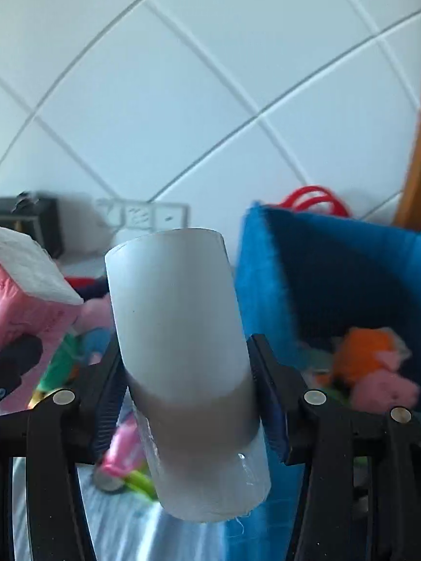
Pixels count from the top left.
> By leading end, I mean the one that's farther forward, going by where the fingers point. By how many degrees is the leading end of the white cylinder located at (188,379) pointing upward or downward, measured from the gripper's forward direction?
65° up.
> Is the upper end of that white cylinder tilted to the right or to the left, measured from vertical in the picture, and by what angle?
13° left.
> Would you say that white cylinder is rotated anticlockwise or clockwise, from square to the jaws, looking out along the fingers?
Anticlockwise.
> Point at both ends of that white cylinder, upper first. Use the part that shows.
(156,233) and (224,520)
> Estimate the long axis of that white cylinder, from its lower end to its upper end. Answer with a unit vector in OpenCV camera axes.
[-0.22, -0.97, 0.09]
